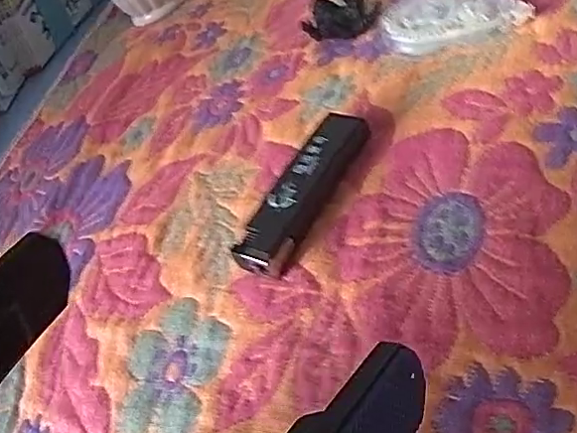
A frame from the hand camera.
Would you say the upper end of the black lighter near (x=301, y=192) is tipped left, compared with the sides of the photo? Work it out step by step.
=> Ends: upper (x=358, y=113); lower (x=249, y=273)
Result: Nope
